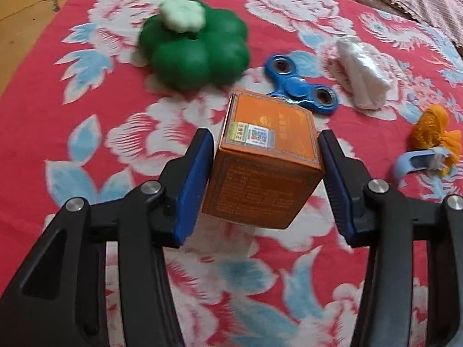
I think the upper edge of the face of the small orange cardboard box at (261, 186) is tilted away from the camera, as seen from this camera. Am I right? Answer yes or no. No.
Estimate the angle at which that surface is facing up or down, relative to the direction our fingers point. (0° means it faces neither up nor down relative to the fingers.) 8° down.
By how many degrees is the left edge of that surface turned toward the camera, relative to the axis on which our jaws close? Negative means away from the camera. 0
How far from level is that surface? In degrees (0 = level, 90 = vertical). 68°.
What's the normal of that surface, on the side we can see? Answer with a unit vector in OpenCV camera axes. (-0.10, 0.72, -0.69)
